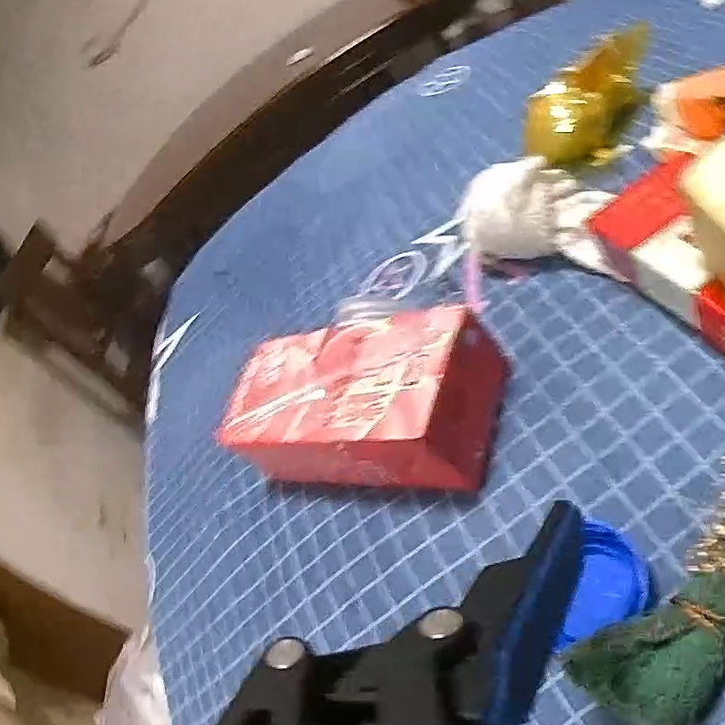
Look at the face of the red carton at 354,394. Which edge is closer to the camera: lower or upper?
the lower edge
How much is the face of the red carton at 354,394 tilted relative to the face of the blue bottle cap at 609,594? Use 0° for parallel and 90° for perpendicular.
5 degrees
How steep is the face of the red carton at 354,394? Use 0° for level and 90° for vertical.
2 degrees
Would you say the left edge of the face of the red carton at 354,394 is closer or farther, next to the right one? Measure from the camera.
farther
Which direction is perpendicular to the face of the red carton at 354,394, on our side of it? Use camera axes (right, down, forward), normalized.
[-0.63, -0.53, -0.57]
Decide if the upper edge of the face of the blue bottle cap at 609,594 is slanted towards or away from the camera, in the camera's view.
away from the camera
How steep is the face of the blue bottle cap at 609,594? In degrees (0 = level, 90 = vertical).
4 degrees
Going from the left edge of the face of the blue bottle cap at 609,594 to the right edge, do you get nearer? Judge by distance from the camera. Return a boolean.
true
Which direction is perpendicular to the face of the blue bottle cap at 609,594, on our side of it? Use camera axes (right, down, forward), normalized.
[-0.64, -0.59, -0.50]
